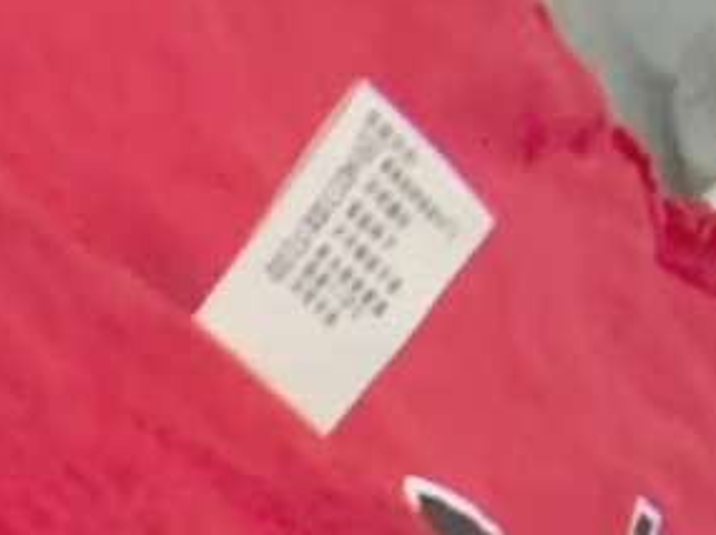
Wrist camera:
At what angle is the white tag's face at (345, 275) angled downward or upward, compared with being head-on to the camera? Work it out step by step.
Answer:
Normal (right, down, forward): x=0.54, y=0.28, z=-0.80
Result: Downward by 19 degrees.
